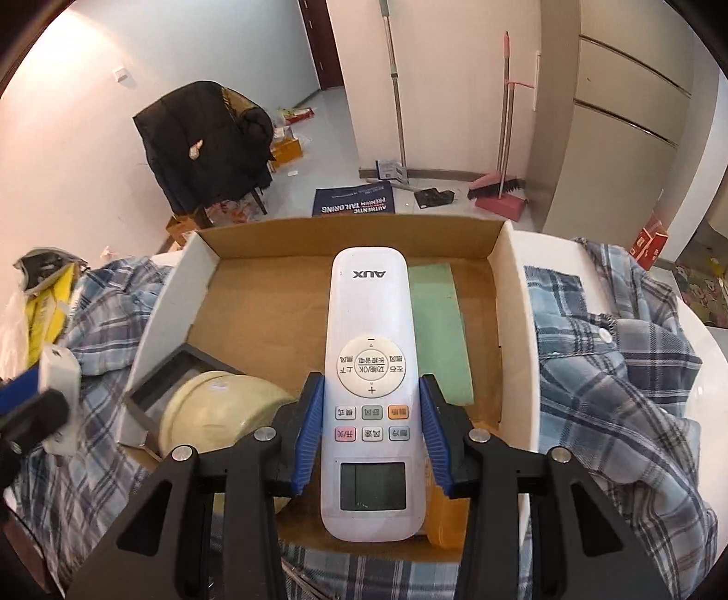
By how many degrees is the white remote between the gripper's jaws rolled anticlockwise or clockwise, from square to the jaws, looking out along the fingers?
0 degrees
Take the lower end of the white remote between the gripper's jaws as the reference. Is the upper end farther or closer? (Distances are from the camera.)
Farther
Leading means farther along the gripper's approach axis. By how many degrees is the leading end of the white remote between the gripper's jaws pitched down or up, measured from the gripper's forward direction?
46 degrees up
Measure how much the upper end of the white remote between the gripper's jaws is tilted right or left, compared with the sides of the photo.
0 degrees
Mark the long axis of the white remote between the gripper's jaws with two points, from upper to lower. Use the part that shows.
[371, 247] and [373, 541]
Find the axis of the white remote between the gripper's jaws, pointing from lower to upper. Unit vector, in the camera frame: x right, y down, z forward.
[0.01, -0.86, 0.51]
